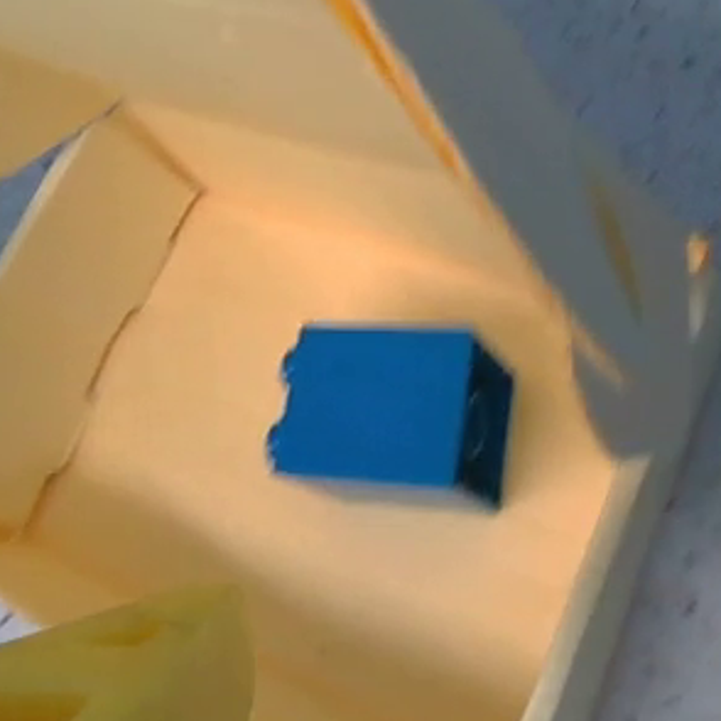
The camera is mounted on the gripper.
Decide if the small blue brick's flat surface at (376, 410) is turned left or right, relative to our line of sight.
Left
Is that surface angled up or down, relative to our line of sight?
Up
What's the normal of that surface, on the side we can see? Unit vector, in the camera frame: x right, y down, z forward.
[-0.43, -0.29, -0.85]
